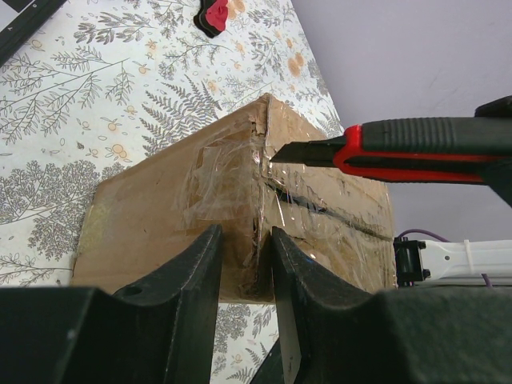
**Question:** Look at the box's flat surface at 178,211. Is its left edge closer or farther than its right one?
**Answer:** farther

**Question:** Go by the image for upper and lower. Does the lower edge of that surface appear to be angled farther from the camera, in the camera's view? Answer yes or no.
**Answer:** no

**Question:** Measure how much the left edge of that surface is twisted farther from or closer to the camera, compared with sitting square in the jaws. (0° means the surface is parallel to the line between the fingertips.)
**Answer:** farther by 42°

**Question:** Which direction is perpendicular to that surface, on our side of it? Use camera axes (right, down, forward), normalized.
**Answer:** x=-0.66, y=-0.33, z=-0.68

